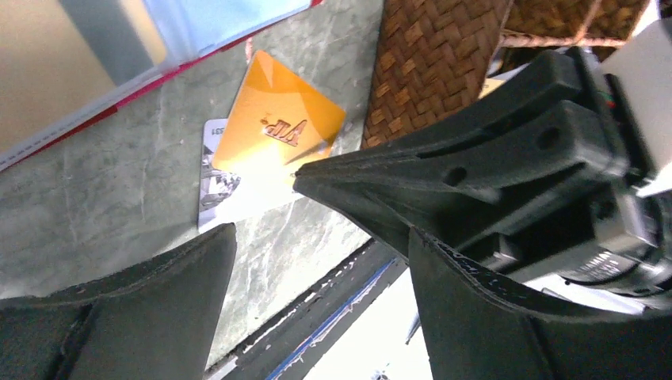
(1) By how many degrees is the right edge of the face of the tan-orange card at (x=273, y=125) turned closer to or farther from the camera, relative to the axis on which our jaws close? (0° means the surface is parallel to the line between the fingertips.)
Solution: farther from the camera by 53 deg
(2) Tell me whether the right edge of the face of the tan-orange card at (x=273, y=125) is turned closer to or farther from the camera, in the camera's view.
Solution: farther from the camera
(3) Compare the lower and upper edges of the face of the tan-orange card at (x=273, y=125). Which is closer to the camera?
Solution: the upper edge
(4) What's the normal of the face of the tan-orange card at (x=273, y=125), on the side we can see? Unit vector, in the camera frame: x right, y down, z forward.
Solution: (0.79, 0.39, -0.47)
